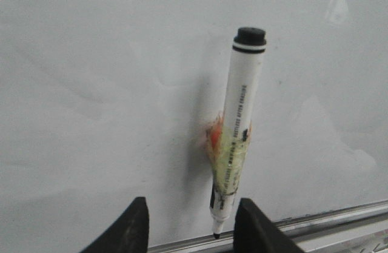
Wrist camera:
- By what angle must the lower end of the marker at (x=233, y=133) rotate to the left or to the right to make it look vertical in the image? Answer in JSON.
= {"turn": "right", "degrees": 10}
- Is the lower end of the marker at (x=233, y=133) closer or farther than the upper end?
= Farther.
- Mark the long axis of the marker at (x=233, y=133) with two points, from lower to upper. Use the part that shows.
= (x=215, y=238) and (x=251, y=27)
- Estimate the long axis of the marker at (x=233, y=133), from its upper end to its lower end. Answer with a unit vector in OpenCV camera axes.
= [-0.07, 0.86, 0.51]
